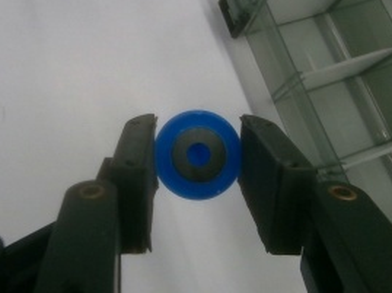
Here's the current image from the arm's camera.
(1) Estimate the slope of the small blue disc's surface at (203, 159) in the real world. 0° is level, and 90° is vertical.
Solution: 17°
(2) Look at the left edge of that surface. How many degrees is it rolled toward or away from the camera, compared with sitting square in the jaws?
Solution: 5° away from the camera
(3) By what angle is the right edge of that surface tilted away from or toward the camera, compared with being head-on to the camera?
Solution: 1° away from the camera
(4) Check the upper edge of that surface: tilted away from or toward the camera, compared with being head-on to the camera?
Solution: Toward the camera
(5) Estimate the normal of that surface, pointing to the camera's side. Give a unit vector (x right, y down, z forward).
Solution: [0.00, 0.10, -1.00]
